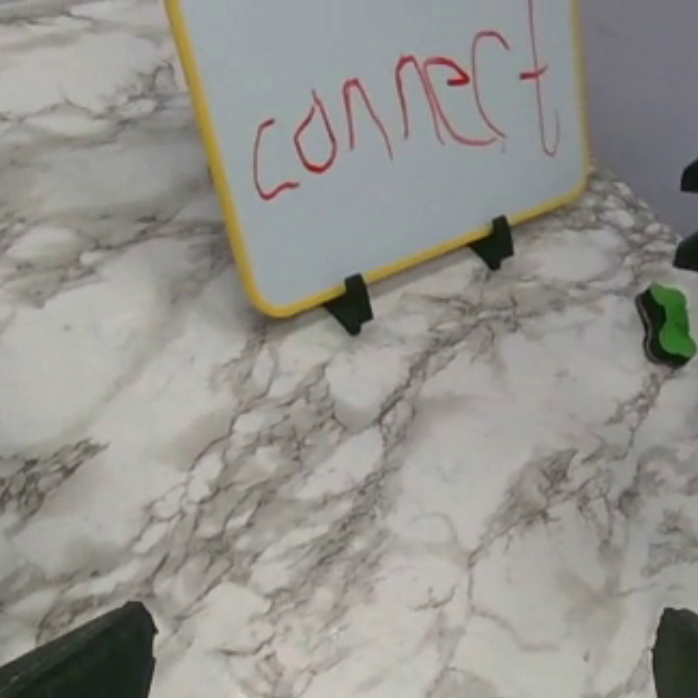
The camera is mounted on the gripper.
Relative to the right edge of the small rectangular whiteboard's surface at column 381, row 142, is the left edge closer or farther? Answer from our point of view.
closer
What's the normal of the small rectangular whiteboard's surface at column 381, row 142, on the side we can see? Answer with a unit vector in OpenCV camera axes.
(0.63, 0.09, -0.77)
